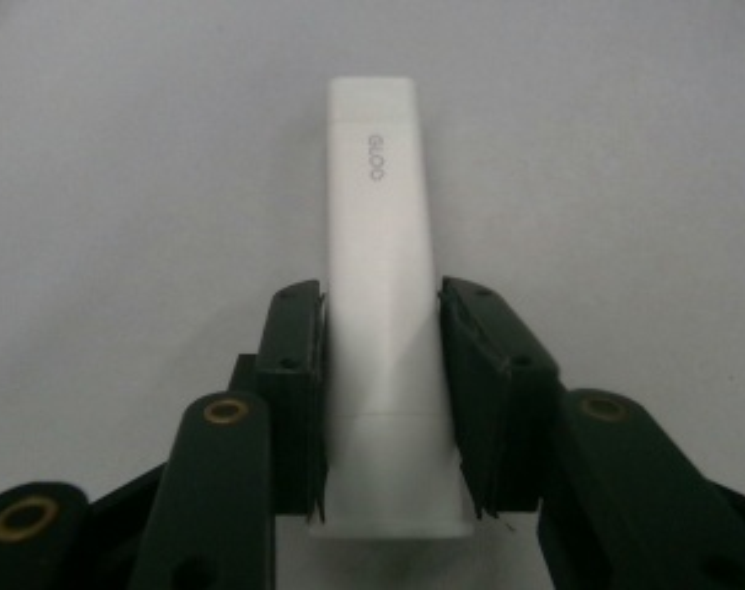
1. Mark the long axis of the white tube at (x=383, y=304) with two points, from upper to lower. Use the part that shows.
(x=376, y=76) and (x=390, y=537)
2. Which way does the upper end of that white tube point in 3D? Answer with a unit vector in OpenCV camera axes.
x=-0.02, y=-0.94, z=0.34
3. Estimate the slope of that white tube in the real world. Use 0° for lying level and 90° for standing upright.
1°.
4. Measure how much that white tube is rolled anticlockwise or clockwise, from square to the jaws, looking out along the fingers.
0°.
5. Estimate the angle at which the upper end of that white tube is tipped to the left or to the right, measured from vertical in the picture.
2° to the left.
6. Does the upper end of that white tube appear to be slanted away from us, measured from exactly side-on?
Yes.
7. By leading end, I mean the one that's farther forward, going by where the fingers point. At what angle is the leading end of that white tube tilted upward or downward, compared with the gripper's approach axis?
51° upward.
